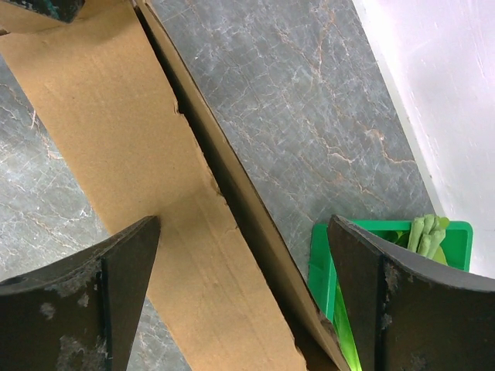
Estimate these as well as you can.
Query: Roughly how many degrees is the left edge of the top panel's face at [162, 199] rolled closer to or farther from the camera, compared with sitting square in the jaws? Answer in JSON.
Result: {"direction": "closer", "degrees": 7}
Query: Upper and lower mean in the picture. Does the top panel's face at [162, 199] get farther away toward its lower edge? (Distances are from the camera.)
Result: yes
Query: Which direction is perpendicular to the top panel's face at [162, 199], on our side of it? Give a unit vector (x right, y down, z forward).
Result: x=0.13, y=0.17, z=-0.98
